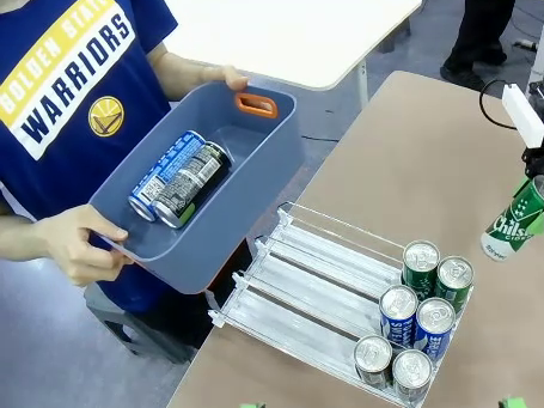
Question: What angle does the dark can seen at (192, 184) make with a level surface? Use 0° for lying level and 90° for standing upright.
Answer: 0 deg.

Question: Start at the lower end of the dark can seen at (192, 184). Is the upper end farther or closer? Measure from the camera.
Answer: Farther.

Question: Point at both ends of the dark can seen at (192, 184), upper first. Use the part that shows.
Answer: (222, 149) and (162, 220)

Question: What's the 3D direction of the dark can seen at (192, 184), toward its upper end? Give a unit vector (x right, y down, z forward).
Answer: [0.57, -0.73, 0.38]

